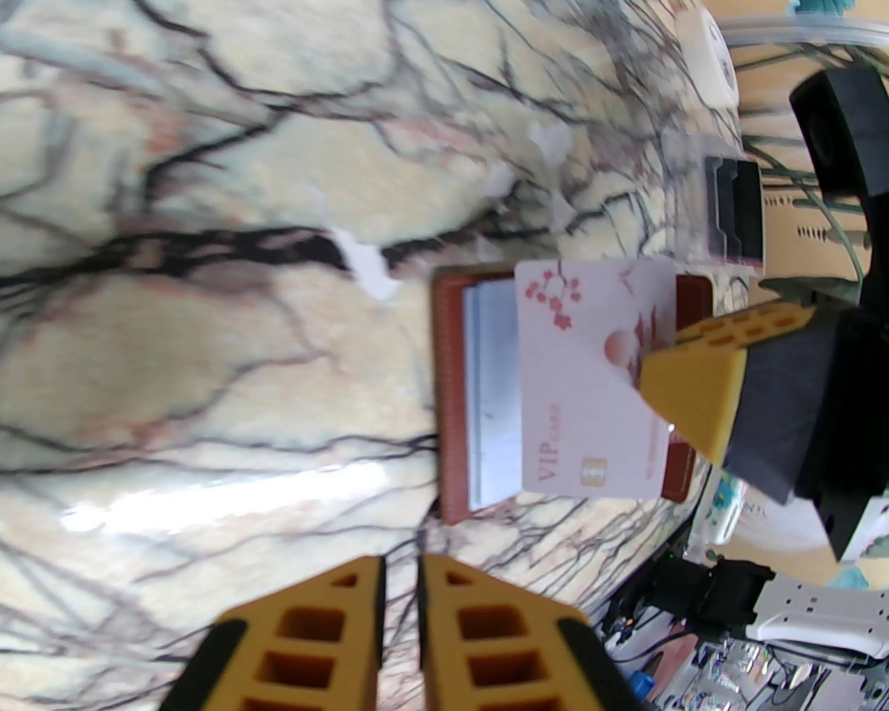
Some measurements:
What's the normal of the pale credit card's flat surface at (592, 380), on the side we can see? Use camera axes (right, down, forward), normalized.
x=-0.36, y=0.24, z=-0.90

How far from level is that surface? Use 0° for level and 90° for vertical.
62°

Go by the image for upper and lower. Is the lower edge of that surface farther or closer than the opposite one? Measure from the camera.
farther

